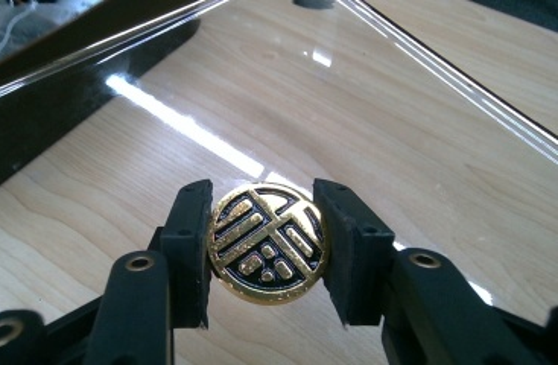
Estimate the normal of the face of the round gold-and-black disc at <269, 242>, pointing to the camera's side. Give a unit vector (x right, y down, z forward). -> [0.11, -0.34, -0.93]
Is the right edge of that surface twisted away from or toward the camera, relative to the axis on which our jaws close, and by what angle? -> toward the camera by 1 deg
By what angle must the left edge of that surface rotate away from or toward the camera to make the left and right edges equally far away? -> turn it away from the camera by 5 deg
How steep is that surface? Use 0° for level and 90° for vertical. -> 10 deg
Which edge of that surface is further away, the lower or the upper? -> the upper edge
